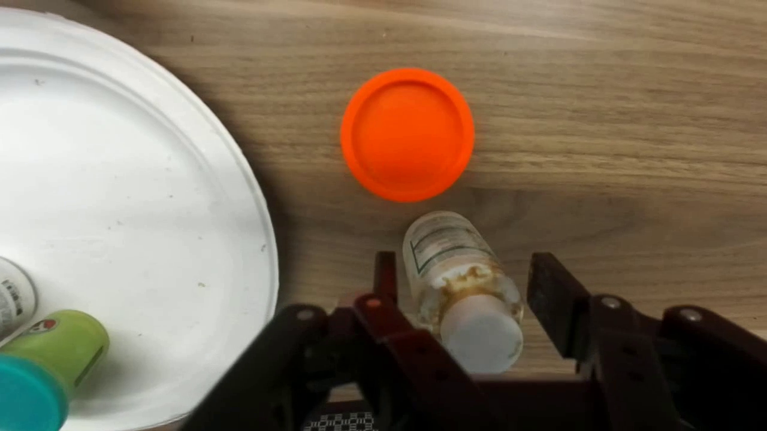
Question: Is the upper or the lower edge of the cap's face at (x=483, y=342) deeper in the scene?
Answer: lower

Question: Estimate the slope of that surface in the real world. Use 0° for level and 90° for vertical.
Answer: 3 degrees

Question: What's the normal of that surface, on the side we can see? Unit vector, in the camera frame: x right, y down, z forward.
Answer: (0.01, 0.25, -0.97)

